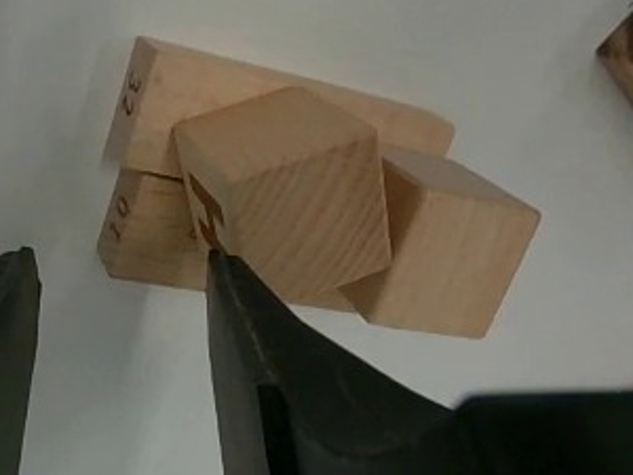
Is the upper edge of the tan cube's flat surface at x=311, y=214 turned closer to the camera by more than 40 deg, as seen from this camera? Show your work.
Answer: Normal (right, down, forward): x=0.47, y=0.39, z=-0.79
Result: No.
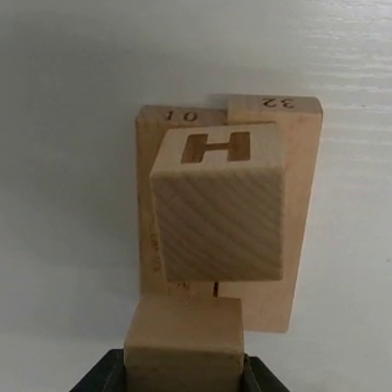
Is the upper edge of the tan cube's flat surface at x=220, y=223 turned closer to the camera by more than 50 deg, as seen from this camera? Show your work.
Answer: Normal (right, down, forward): x=-0.10, y=0.40, z=-0.91
Result: No.
